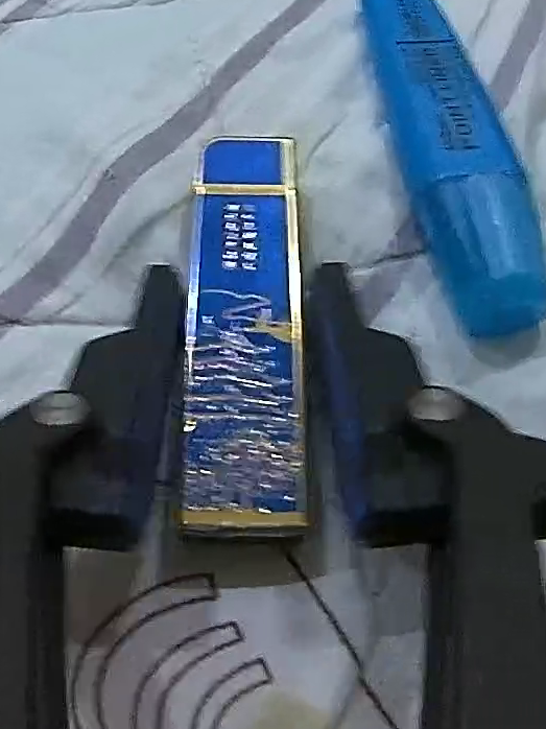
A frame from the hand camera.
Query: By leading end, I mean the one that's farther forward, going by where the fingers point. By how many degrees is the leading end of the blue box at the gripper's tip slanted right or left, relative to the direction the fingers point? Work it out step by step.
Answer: Ends: upper (241,137); lower (246,538)
Axis, lower to upper (right, down, forward): (-0.04, -0.93, 0.37)
Fingers: (-0.06, -0.60, 0.80)
Result: 0°
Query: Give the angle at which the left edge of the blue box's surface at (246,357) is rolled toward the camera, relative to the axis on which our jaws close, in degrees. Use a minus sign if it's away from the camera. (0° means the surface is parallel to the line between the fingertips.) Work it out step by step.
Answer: Normal (right, down, forward): (0.04, -0.38, -0.93)
Line between the fingertips: (1.00, -0.01, 0.07)
Result: -1
